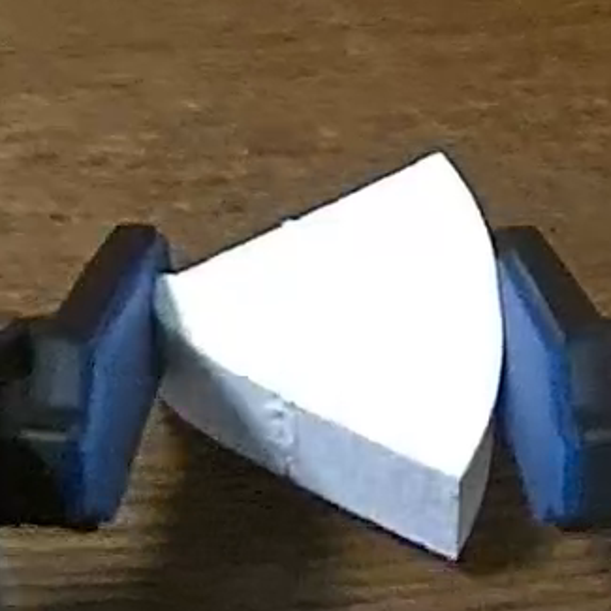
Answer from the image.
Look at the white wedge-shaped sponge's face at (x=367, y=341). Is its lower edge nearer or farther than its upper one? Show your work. Normal (right, down, forward): x=0.02, y=-0.62, z=-0.79
Result: nearer
